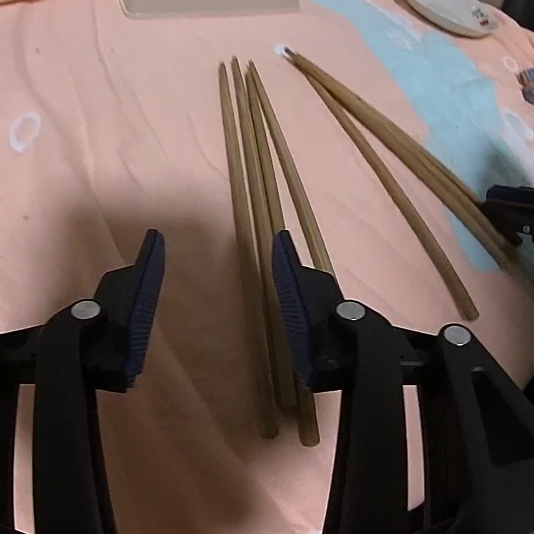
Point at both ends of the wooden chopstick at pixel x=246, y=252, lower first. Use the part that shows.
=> x=270, y=438 and x=220, y=62
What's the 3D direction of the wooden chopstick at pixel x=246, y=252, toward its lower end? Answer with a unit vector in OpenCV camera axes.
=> x=0.15, y=0.91, z=-0.38
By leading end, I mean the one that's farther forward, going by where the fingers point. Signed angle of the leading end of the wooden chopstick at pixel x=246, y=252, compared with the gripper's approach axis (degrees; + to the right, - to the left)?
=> -5
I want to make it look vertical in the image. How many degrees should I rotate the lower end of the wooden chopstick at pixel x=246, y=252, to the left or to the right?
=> Turn it 8 deg left
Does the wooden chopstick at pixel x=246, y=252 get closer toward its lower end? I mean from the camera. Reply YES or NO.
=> YES
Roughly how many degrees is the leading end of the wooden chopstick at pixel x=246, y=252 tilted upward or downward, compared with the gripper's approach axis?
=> 33 deg up
